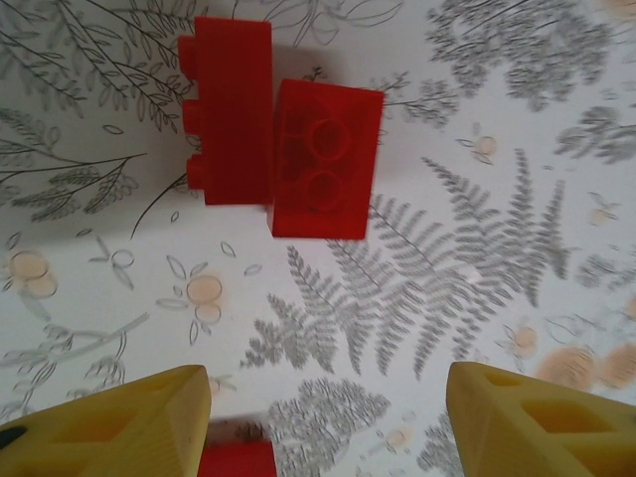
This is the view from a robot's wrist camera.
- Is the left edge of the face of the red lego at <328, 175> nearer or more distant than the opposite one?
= nearer
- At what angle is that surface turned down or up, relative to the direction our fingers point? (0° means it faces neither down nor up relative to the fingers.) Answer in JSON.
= {"direction": "up", "degrees": 10}
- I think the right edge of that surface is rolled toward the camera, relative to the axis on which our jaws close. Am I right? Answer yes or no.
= no
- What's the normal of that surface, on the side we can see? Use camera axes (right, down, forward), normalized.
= (0.24, 0.25, -0.94)
